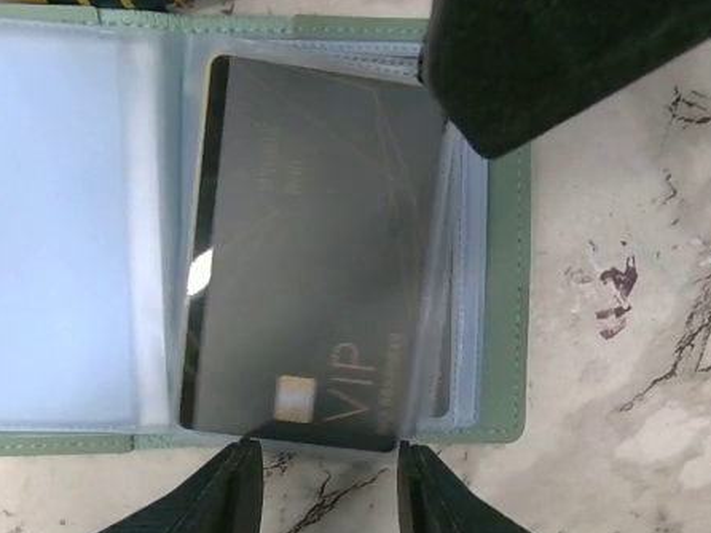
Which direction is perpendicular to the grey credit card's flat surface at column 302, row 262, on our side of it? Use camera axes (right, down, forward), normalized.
x=0.08, y=0.00, z=-1.00
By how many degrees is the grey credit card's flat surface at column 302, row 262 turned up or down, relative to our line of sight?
0°
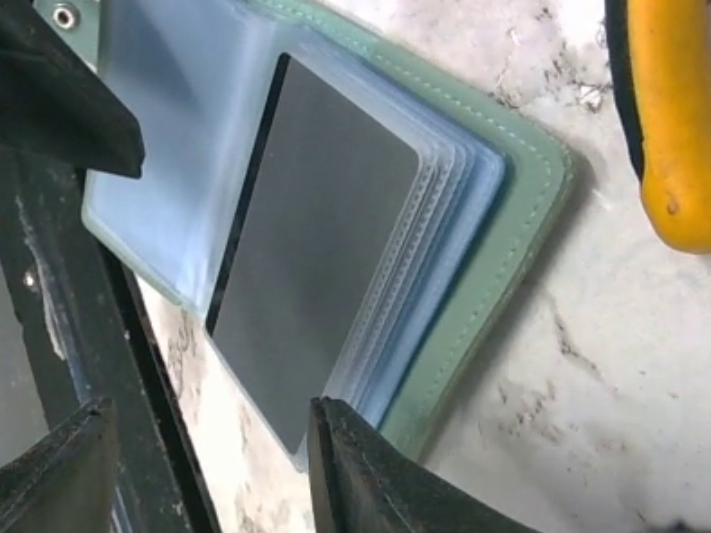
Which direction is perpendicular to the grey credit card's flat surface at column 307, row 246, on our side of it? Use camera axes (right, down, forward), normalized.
x=-0.75, y=0.09, z=-0.66
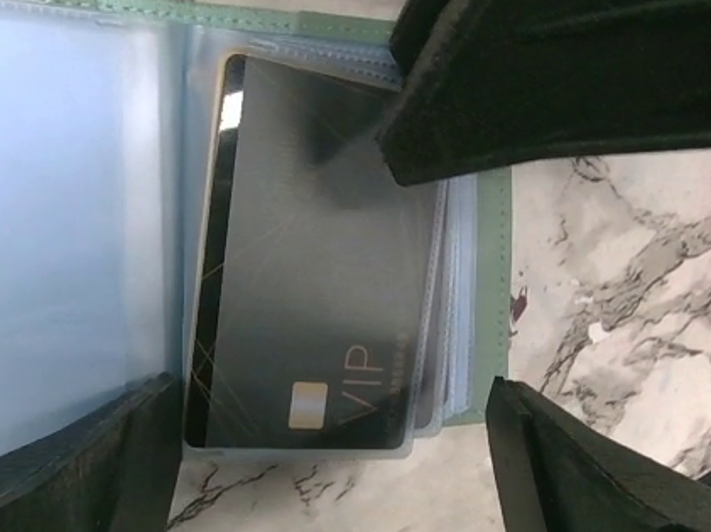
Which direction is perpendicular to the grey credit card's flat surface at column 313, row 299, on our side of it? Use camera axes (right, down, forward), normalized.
x=0.36, y=0.13, z=-0.92
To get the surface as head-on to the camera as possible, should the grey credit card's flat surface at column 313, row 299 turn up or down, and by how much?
turn it up by 11°
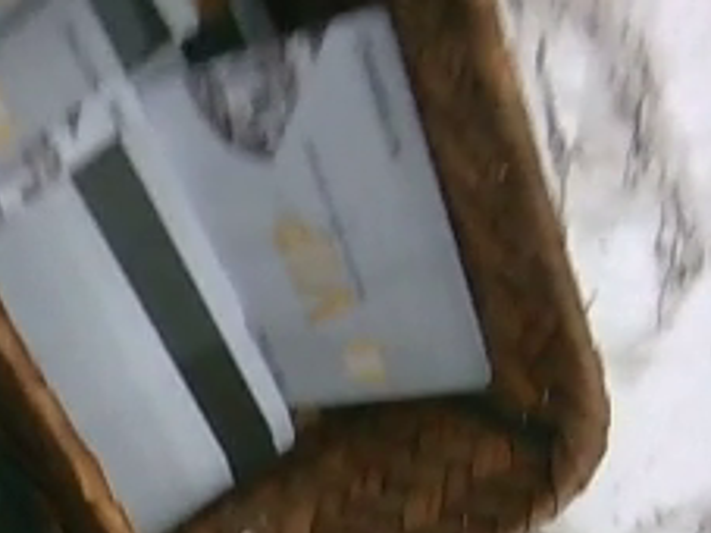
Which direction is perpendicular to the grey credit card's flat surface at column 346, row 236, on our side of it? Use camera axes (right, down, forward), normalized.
x=-0.28, y=0.56, z=-0.78
